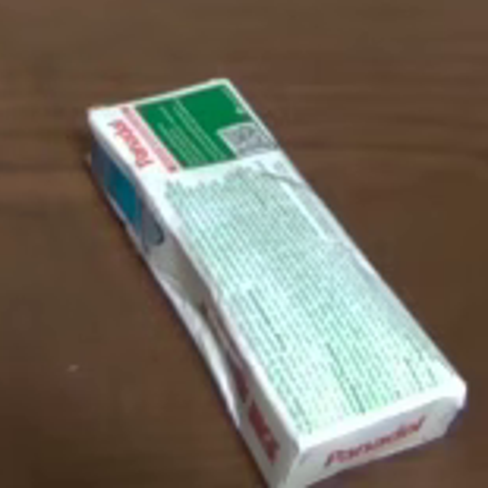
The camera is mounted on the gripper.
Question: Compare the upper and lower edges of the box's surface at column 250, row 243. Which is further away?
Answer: The upper edge

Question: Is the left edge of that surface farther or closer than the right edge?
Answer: Closer

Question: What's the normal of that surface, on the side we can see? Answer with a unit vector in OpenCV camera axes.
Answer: x=0.15, y=-0.66, z=-0.74

